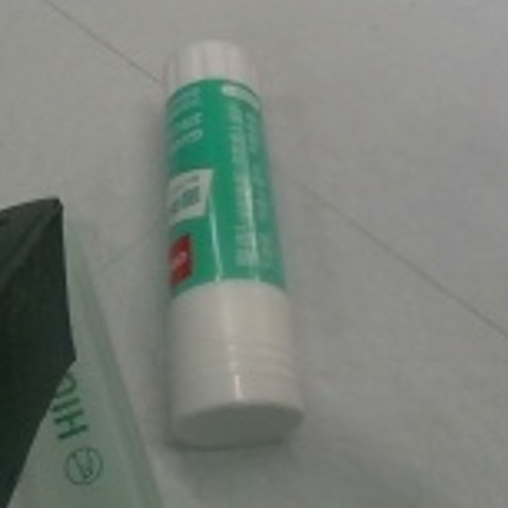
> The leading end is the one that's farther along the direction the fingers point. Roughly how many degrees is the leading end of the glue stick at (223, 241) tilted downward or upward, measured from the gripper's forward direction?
up by 38°
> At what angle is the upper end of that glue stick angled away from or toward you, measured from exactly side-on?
away by 34°
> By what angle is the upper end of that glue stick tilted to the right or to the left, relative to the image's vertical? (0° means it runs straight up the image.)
left by 4°
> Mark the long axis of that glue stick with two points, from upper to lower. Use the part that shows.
(210, 41) and (237, 445)
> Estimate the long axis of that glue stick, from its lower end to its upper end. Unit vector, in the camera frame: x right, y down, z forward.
(-0.08, -0.86, 0.50)
